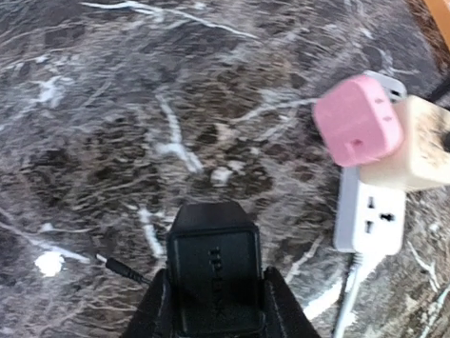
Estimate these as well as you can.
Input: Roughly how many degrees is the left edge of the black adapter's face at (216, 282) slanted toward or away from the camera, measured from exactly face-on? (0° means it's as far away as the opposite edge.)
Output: 4° toward the camera
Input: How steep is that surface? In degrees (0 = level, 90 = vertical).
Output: 11°
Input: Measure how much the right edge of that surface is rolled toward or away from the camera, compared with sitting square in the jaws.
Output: 4° away from the camera
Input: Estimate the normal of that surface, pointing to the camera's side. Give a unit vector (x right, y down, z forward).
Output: (0.08, 0.01, -1.00)
